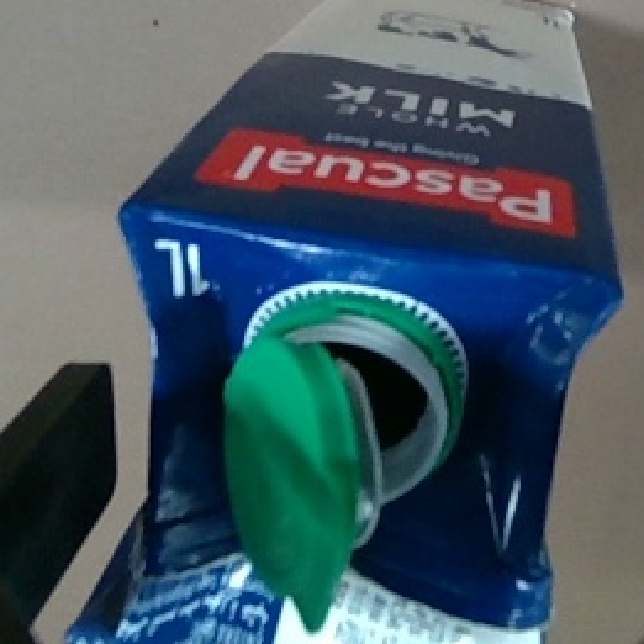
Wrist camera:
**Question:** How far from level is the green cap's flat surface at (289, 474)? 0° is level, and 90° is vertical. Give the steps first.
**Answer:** Normal (right, down, forward): [-0.63, 0.27, -0.73]
Up: [-0.19, 0.50, -0.85]
Result: 29°

